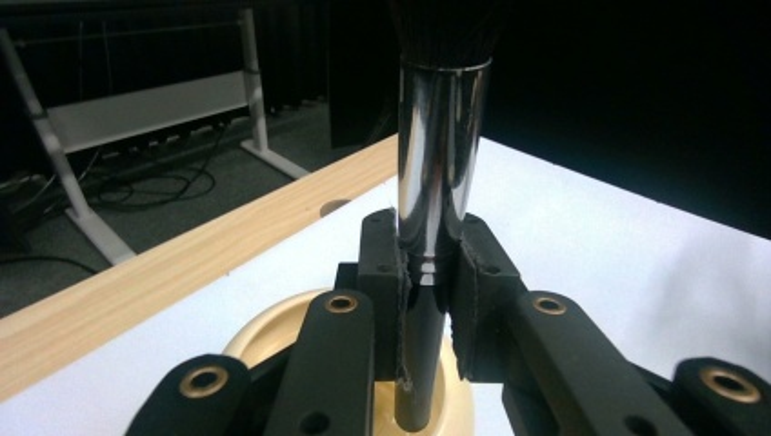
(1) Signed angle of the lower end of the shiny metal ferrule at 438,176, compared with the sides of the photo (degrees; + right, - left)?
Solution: -8
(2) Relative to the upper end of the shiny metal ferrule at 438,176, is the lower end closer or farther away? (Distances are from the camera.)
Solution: farther away
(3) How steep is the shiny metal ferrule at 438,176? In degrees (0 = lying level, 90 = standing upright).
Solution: 89 deg
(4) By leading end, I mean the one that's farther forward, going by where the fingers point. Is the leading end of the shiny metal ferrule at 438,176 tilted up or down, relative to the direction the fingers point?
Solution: down
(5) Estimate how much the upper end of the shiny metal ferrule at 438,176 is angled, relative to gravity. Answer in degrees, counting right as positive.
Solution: -1
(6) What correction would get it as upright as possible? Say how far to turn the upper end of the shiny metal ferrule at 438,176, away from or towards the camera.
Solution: 0 deg
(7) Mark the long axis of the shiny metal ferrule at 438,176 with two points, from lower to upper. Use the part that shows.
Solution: 423,284 and 453,60
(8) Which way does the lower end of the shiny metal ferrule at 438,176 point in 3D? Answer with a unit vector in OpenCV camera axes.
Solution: (-0.04, 0.81, 0.58)
